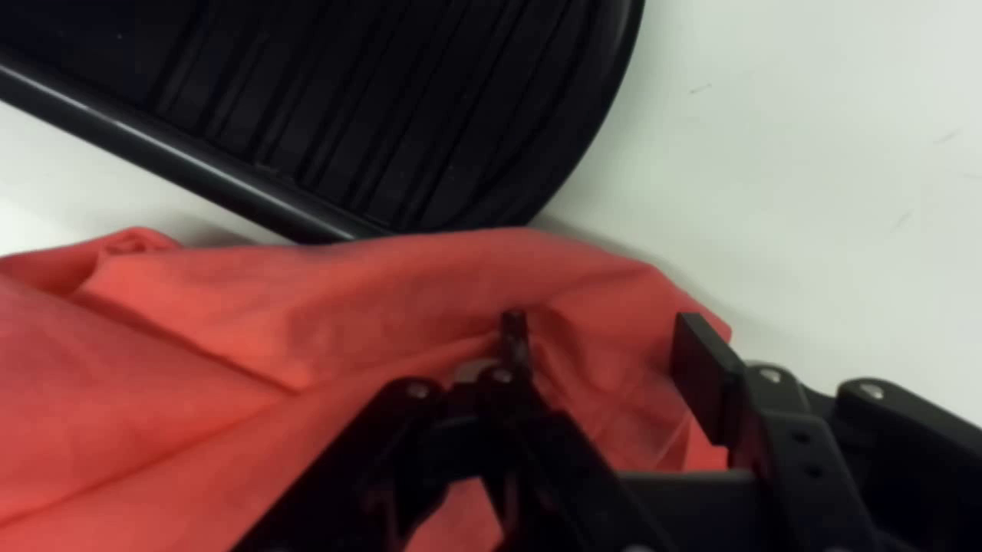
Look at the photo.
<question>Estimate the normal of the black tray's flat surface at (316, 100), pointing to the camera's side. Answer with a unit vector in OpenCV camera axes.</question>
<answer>x=0.05, y=-0.06, z=-1.00</answer>
